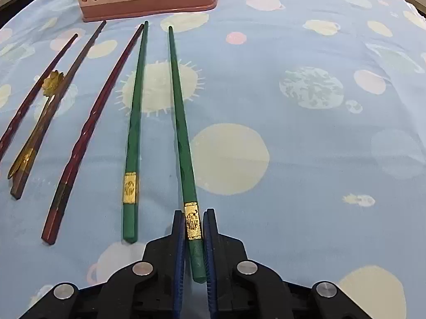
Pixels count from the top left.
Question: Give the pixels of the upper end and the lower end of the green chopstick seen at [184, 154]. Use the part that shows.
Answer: [170, 26] and [200, 283]

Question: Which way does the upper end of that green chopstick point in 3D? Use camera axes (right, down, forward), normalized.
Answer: [-0.16, -0.80, 0.58]

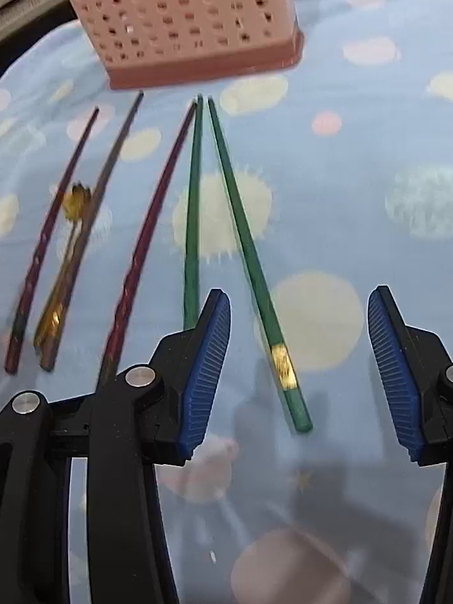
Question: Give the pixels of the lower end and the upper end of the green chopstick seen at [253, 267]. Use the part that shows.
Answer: [305, 433] and [209, 98]

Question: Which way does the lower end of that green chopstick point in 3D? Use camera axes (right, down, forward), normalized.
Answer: [0.19, 0.85, -0.49]

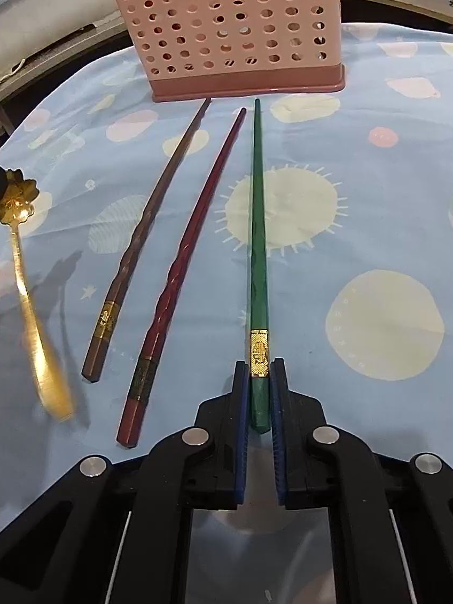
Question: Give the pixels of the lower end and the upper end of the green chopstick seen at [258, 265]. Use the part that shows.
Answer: [260, 432] and [257, 99]

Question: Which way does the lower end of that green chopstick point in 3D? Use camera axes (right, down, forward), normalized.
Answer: [-0.04, 0.86, -0.50]

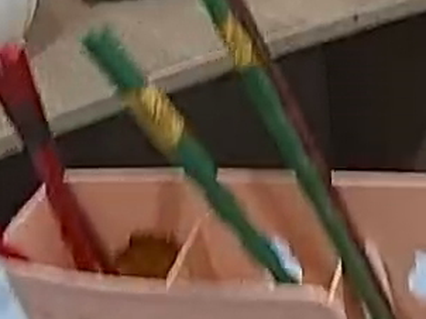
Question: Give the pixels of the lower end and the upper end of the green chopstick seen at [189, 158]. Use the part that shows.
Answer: [289, 287] and [91, 29]

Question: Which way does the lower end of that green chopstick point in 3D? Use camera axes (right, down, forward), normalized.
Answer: [0.56, 0.75, 0.35]

